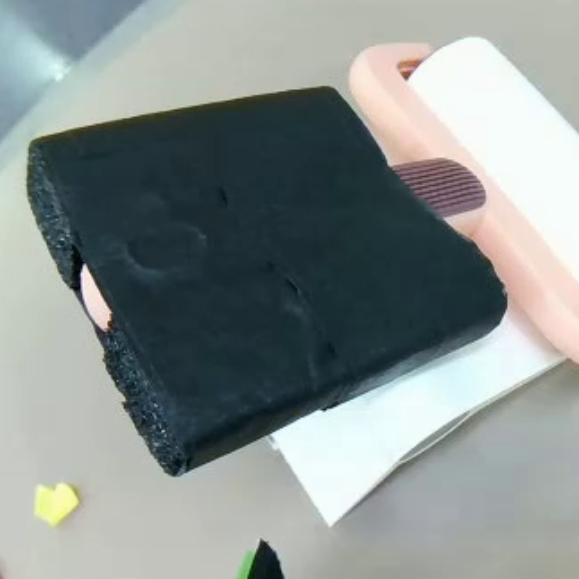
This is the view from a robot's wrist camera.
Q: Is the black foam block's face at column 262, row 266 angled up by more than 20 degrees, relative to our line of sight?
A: Yes.
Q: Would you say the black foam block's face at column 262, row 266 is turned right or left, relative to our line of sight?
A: Right.
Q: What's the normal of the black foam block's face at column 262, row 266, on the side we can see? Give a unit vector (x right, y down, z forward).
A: [0.25, -0.57, -0.78]
